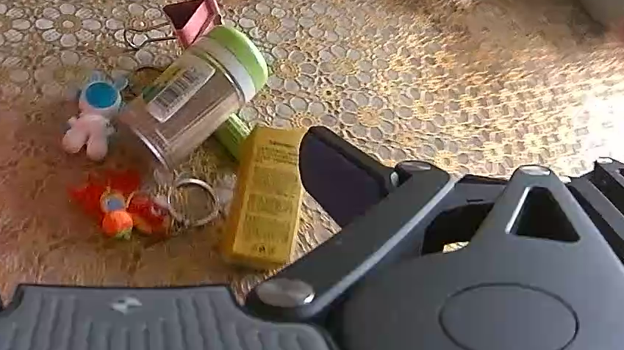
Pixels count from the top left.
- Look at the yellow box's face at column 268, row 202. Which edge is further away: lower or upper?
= The upper edge.
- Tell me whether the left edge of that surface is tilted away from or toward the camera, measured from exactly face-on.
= Toward the camera.
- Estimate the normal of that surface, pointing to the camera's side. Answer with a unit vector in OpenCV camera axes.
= (0.32, -0.27, -0.91)
